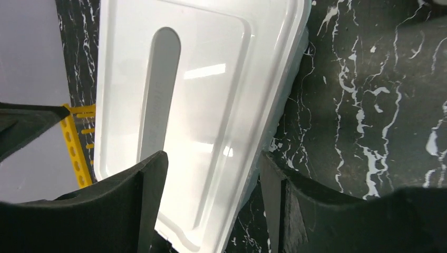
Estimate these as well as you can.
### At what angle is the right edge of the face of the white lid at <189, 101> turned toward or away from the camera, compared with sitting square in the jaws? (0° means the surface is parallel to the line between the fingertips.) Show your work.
Normal (right, down, forward): x=-0.51, y=0.18, z=-0.84
Line between the fingertips: x=1.00, y=-0.01, z=0.01
Result: 32° toward the camera

